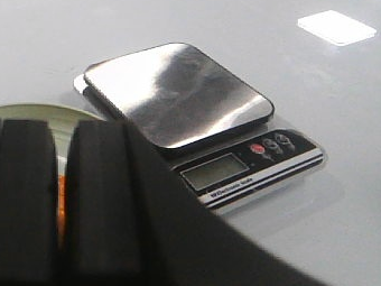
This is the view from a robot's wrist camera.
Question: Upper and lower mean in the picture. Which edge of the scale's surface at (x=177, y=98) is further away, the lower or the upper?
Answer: upper

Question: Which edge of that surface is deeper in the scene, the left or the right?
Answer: right

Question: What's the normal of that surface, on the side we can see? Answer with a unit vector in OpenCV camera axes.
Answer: [0.16, -0.76, -0.63]

